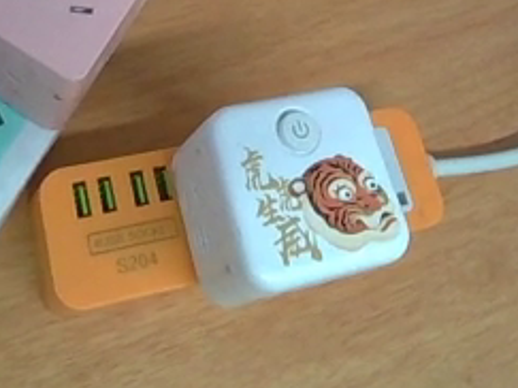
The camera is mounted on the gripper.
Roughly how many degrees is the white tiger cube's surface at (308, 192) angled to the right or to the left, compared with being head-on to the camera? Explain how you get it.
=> Normal (right, down, forward): [0.32, -0.19, -0.93]
Result: Right by 22°.
